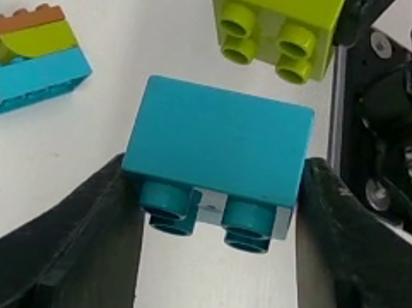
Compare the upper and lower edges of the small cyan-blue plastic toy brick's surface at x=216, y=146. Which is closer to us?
Lower
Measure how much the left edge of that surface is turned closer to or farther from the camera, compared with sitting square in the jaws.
Farther by 4°
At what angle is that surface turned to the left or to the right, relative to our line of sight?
Left by 6°
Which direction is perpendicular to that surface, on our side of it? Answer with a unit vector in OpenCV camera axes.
x=-0.11, y=-0.25, z=-0.96
